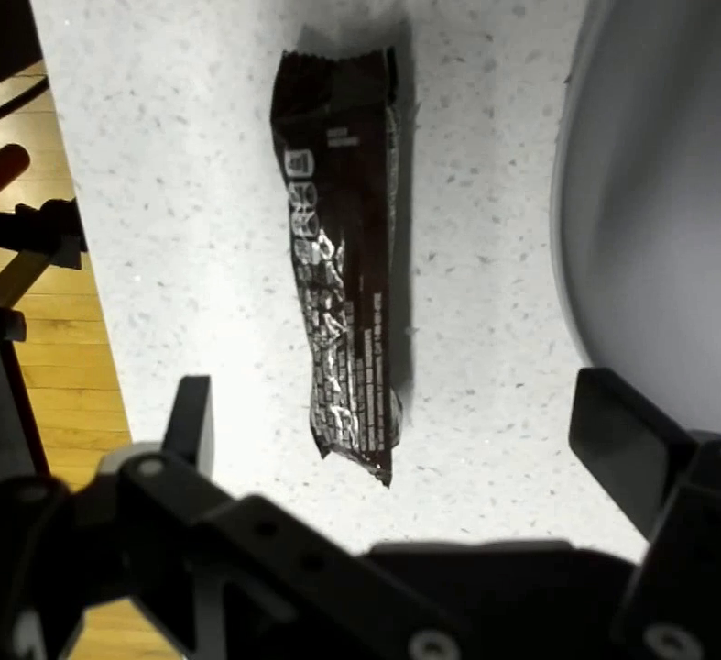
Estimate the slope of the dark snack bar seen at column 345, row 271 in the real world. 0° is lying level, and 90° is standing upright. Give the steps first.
Ends: upper column 331, row 48; lower column 359, row 485
Axis, lower to upper (right, down, forward): x=-0.05, y=-0.87, z=-0.49
Up: x=-0.02, y=0.56, z=-0.83
Result: 4°
